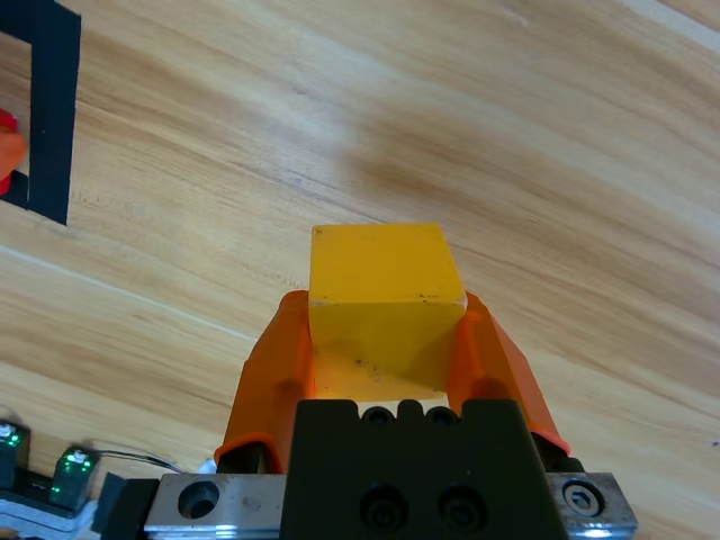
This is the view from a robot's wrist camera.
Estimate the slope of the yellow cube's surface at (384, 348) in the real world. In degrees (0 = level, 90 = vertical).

10°

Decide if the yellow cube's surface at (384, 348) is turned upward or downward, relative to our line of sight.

Down

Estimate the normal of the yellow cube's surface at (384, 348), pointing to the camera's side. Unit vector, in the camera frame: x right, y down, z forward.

x=0.03, y=0.59, z=-0.81

